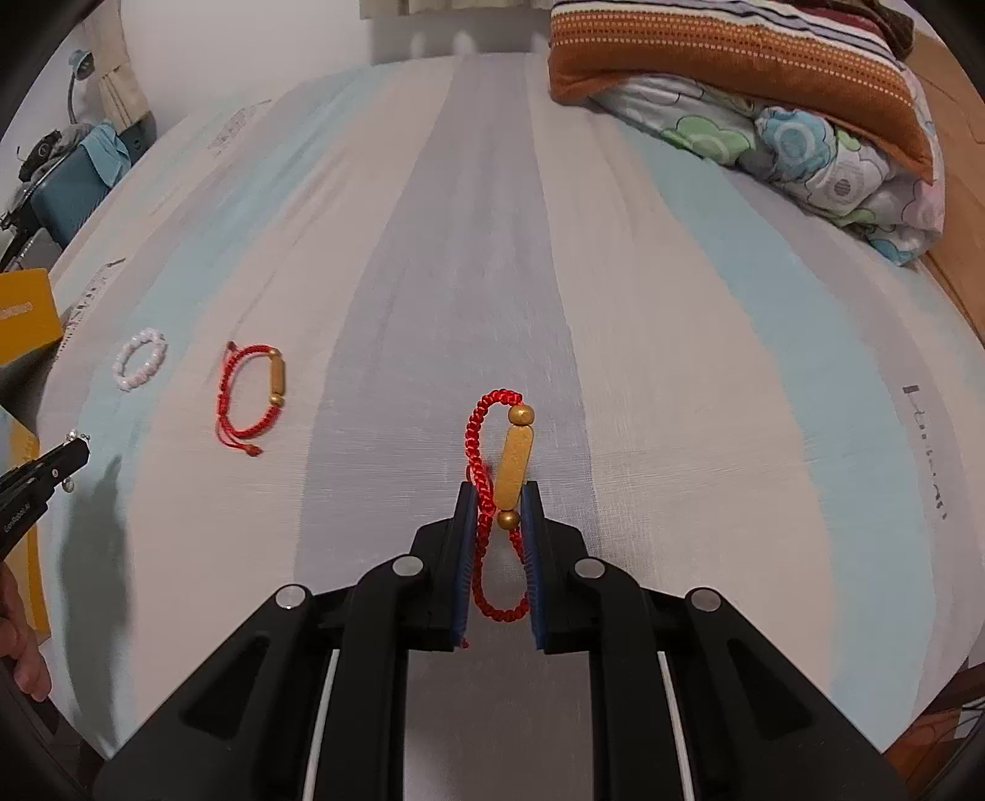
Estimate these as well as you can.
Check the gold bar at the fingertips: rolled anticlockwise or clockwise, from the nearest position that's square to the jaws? Clockwise.
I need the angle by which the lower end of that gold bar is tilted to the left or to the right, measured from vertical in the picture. 15° to the left.
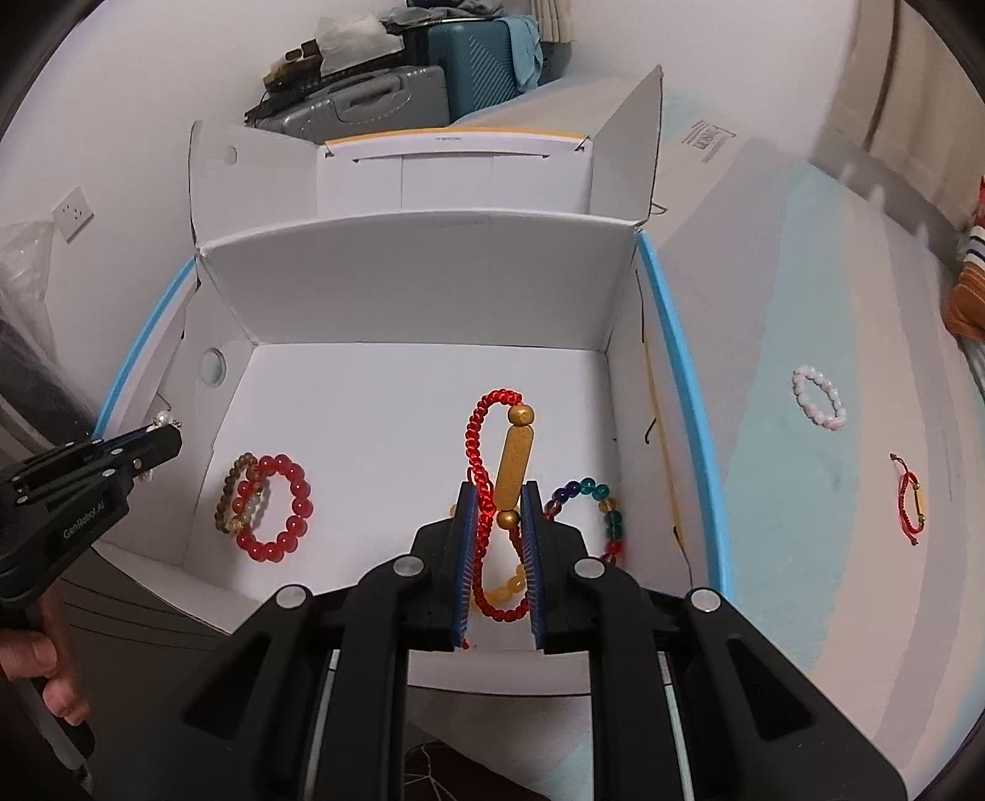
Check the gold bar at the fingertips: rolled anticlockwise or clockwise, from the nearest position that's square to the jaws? Clockwise.
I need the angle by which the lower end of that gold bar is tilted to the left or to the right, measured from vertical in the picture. 11° to the left.
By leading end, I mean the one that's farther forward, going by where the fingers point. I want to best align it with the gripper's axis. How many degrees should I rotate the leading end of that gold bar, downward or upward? Turn it 72° downward.
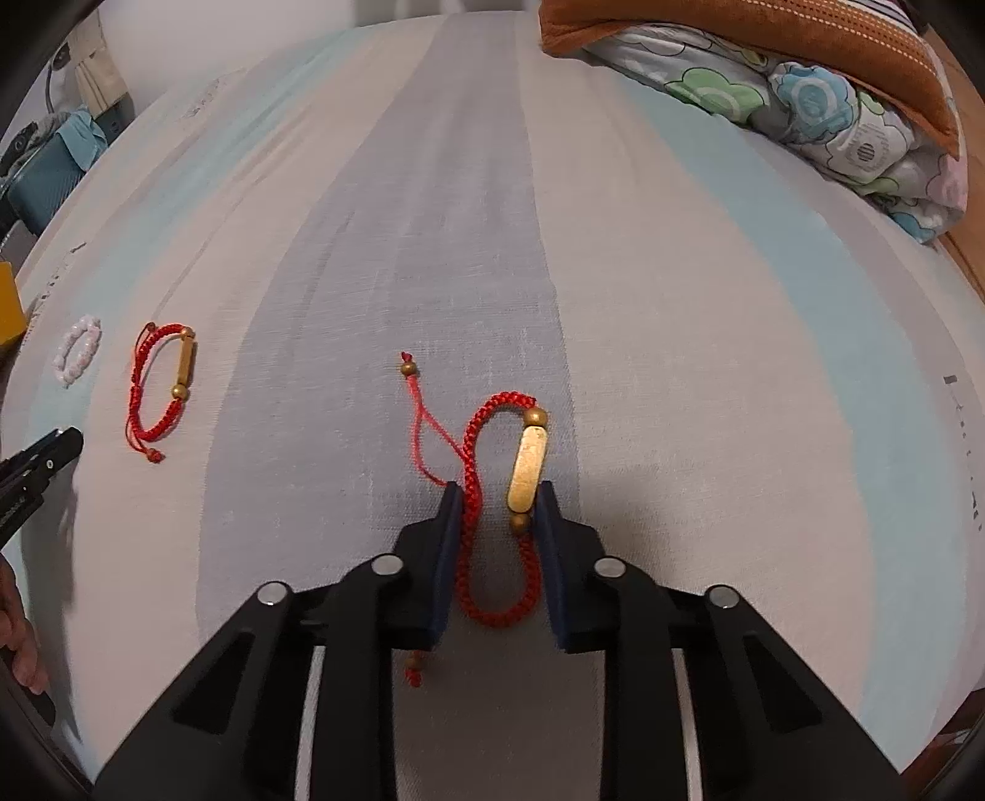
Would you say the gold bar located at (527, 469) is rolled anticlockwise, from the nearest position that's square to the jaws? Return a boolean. False
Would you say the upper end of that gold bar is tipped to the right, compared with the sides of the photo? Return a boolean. True
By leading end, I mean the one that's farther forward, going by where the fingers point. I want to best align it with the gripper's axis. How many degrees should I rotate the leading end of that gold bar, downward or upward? Turn it 48° downward.
